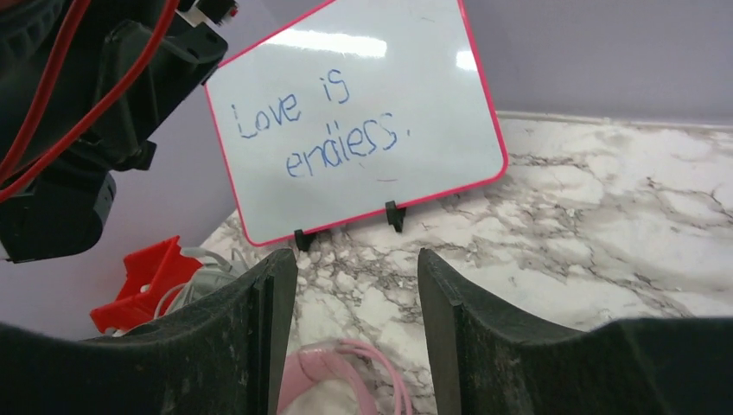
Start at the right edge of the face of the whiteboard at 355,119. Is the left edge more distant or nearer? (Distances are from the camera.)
More distant
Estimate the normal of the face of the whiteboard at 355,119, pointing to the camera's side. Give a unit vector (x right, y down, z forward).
x=-0.41, y=0.10, z=-0.91
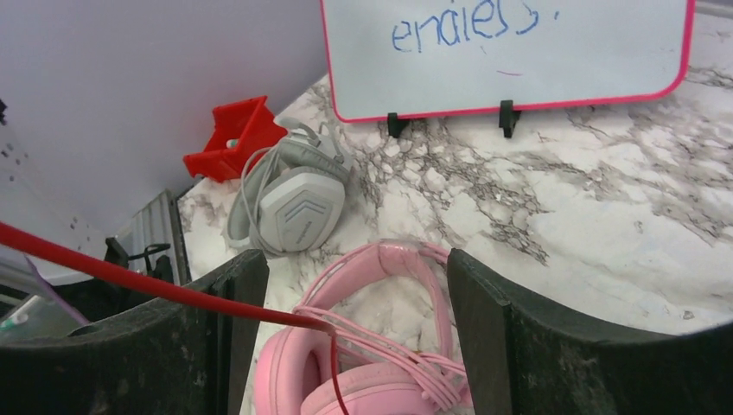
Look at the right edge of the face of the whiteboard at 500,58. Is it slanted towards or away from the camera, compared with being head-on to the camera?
Towards
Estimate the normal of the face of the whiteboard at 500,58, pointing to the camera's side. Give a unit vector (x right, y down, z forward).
x=-0.59, y=0.26, z=-0.76
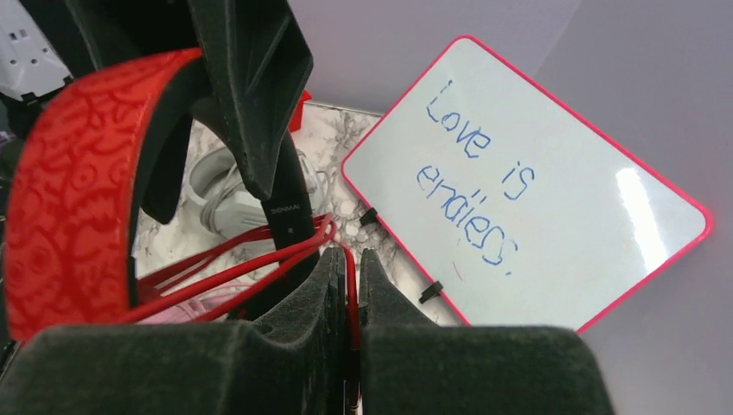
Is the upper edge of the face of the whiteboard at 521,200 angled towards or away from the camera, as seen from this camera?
Away
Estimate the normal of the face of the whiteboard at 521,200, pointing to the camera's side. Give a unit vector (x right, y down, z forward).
x=-0.45, y=-0.15, z=-0.88
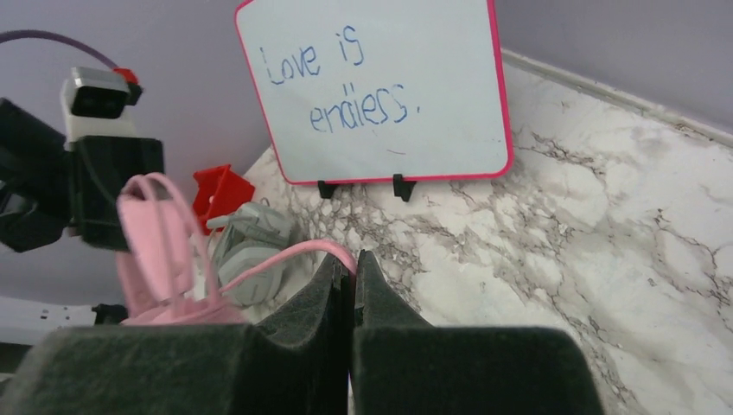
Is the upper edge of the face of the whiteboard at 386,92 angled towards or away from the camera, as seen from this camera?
Towards
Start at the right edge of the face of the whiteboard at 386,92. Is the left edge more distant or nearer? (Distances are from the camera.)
More distant
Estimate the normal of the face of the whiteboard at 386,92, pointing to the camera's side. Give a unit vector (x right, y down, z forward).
x=-0.62, y=0.37, z=-0.69
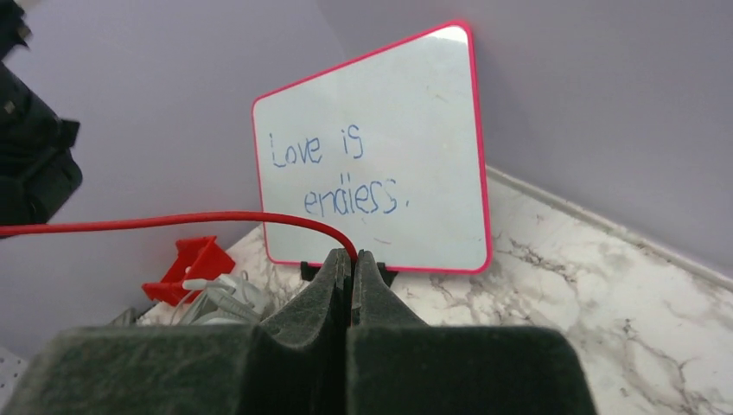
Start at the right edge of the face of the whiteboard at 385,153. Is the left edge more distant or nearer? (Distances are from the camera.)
More distant
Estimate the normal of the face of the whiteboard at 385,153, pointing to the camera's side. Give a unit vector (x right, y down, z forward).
x=-0.61, y=0.09, z=-0.79
